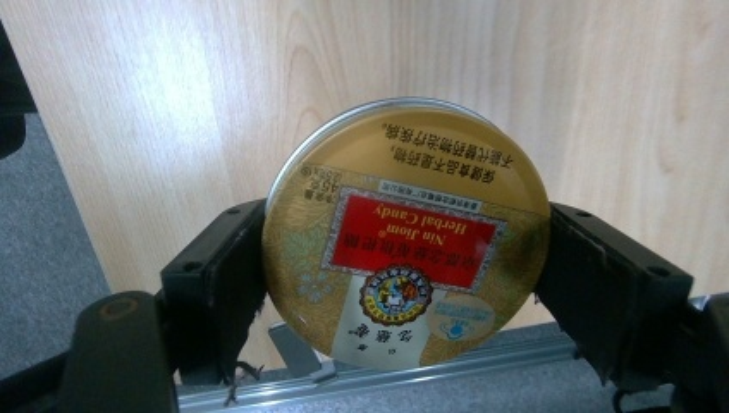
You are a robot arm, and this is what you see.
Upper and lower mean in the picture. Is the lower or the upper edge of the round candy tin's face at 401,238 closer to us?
upper
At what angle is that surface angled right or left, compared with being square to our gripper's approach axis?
2 degrees right
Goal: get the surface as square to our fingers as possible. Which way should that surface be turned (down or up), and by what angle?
turn it 1 degree up
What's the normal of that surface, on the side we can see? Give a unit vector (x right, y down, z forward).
x=0.04, y=0.33, z=-0.94
